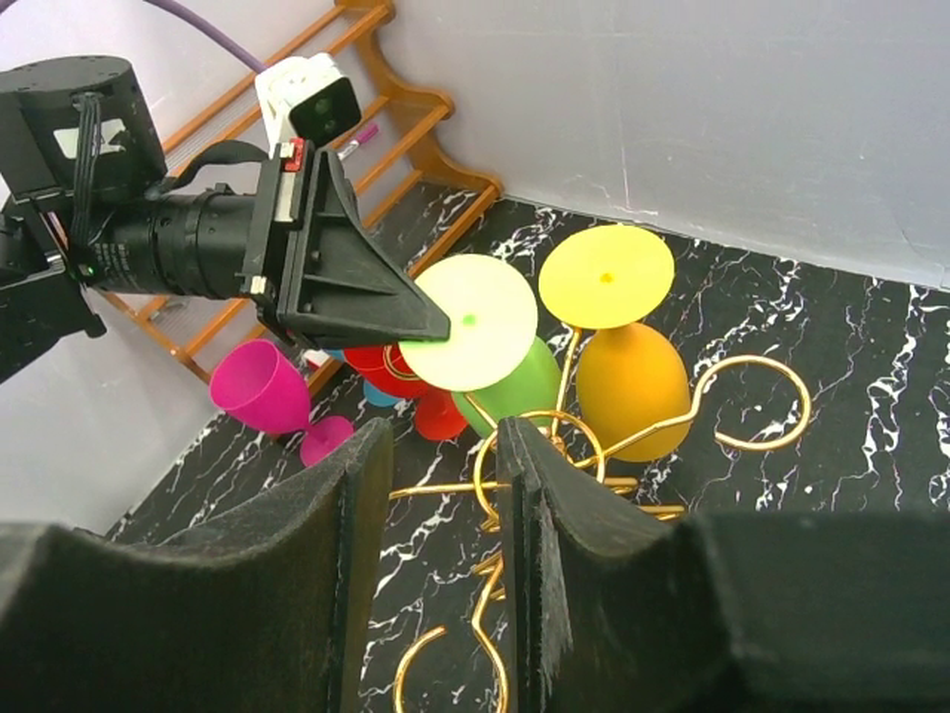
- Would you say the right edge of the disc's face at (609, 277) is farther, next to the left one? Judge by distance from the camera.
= No.
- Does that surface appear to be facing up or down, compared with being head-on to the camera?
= Up.
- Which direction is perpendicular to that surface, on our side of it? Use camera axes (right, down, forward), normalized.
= [-0.34, -0.52, -0.78]
